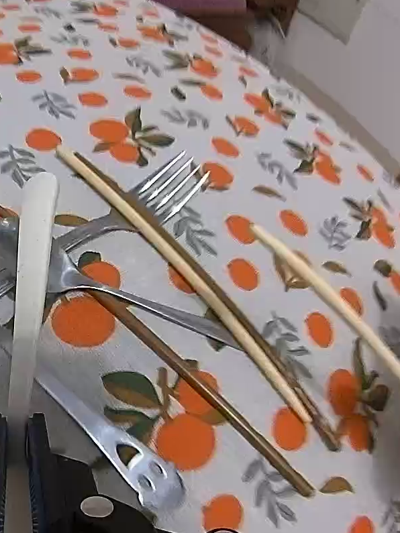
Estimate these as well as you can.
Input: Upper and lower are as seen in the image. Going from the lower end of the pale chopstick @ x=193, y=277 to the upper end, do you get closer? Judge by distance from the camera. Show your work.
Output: Ends: upper x=59, y=145; lower x=308, y=424
Axis, lower to upper (right, down, forward): [-0.67, -0.72, 0.17]
Result: No
